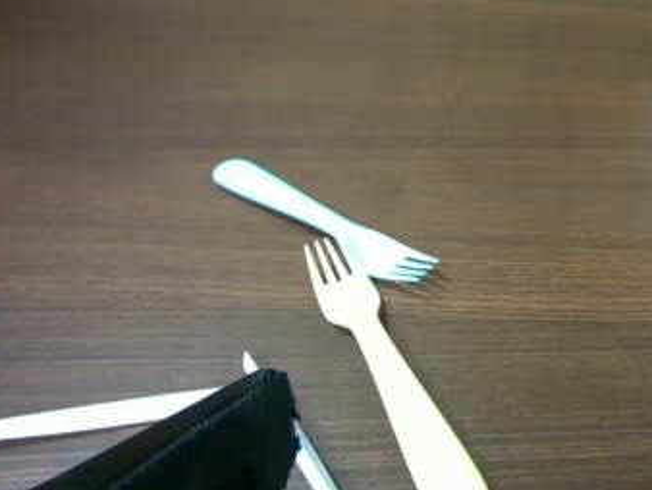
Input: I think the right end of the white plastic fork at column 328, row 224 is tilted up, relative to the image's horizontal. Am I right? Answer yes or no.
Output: no
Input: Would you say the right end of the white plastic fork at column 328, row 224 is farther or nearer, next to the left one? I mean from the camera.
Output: nearer
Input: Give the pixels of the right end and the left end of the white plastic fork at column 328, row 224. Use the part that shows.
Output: column 428, row 278 and column 219, row 164
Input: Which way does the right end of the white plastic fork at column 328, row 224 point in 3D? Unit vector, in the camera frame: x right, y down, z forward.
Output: x=0.67, y=0.42, z=-0.62
